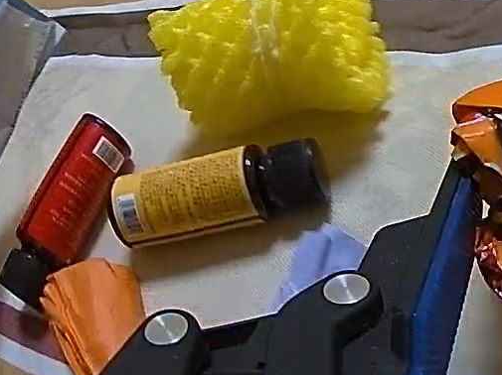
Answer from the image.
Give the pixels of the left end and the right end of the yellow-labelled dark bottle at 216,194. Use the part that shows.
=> 110,221 and 324,165
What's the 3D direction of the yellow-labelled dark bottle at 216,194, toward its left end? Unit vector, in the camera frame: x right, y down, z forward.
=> x=-0.93, y=0.26, z=0.27
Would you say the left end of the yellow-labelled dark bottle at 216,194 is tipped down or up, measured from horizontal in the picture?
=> Down
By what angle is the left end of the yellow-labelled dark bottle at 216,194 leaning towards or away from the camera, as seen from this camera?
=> 20° away from the camera
